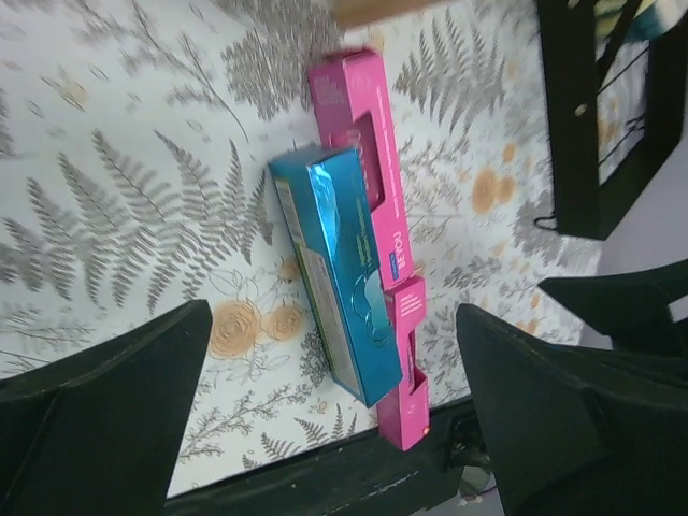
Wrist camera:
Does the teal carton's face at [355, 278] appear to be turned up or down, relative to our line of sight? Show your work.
Normal (right, down, forward): [0.63, 0.21, -0.74]
Result: down

